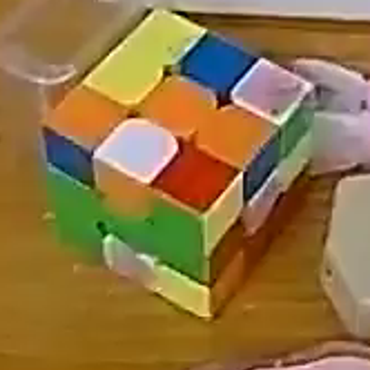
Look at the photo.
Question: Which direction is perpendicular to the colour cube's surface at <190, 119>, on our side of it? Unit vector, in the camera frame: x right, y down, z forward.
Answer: (-0.01, -0.59, -0.81)

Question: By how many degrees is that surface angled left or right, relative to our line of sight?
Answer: left by 1 deg

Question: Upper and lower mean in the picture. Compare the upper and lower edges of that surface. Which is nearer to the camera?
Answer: lower

